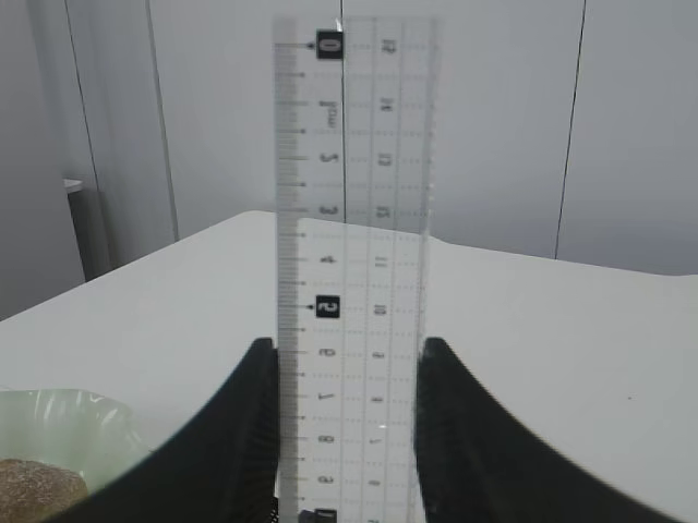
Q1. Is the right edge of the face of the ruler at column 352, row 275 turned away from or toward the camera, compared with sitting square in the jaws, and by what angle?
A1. 3° away

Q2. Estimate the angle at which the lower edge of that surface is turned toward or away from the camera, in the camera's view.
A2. 16° away

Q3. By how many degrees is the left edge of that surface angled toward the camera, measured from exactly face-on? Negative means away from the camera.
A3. 5

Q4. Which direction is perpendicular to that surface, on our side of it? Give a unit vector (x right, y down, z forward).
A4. x=0.08, y=0.25, z=-0.97

